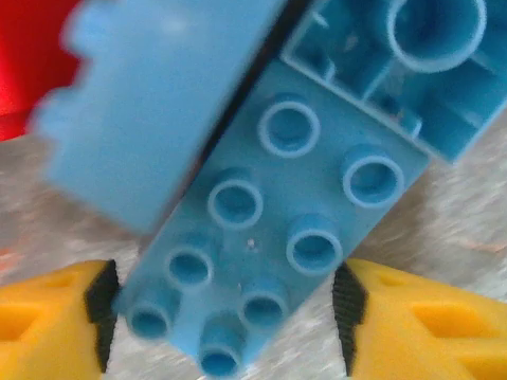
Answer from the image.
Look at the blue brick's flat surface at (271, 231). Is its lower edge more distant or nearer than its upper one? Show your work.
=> Normal (right, down, forward): [-0.07, 0.45, -0.89]
Result: More distant.
